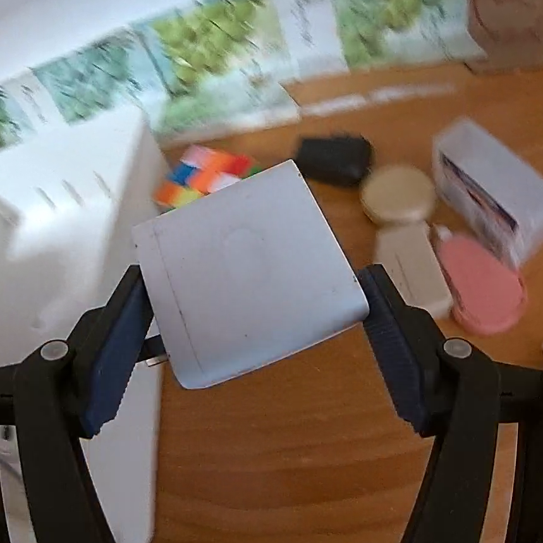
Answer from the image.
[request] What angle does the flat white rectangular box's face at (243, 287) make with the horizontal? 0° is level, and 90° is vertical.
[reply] 13 deg.
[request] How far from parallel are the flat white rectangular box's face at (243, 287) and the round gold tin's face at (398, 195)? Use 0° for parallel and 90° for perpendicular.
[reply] 12 deg.
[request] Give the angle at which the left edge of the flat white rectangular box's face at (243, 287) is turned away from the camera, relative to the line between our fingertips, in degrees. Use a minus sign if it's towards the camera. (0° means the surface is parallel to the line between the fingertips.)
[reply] 7
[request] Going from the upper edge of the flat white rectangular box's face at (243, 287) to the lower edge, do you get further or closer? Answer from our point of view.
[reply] Closer.
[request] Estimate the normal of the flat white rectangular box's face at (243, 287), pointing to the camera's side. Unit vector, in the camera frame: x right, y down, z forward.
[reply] (-0.09, -0.31, -0.95)
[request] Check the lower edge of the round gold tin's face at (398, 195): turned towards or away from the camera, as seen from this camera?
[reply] Towards the camera.
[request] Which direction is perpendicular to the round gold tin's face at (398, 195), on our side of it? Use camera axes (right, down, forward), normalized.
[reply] (-0.25, -0.44, -0.86)
